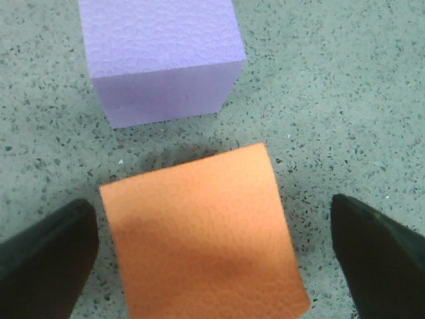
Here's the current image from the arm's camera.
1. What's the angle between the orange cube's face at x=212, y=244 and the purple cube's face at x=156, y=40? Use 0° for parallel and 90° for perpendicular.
2 degrees
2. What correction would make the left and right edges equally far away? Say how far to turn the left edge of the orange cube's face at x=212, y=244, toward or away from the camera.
Turn it away from the camera by 7 degrees
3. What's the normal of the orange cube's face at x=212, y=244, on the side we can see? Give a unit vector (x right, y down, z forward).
(0.12, -0.24, -0.96)
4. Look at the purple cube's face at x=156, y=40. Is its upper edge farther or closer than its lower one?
Farther
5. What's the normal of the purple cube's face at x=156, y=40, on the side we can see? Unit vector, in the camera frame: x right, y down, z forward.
(0.15, -0.22, -0.96)
